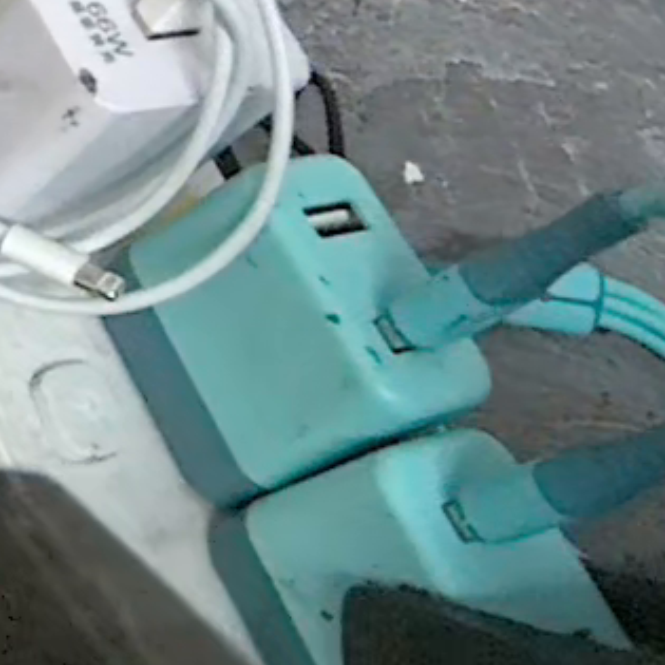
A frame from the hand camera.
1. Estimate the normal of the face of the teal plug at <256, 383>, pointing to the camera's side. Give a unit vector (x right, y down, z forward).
x=-0.59, y=0.23, z=-0.78
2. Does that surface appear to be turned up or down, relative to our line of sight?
Down
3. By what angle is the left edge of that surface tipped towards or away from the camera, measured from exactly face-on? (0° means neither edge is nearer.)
Away by 40 deg
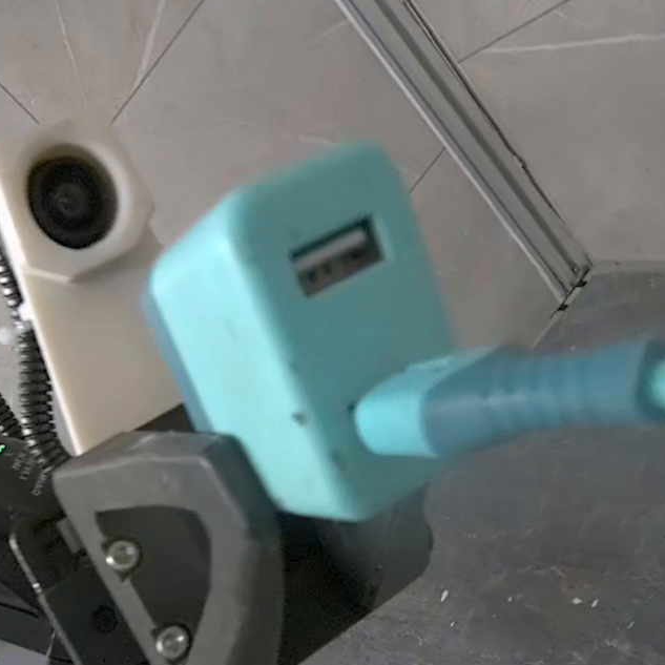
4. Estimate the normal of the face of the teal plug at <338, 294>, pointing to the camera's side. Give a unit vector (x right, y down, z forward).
x=0.35, y=-0.16, z=-0.92
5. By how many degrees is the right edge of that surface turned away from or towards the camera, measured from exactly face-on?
Away by 21 deg
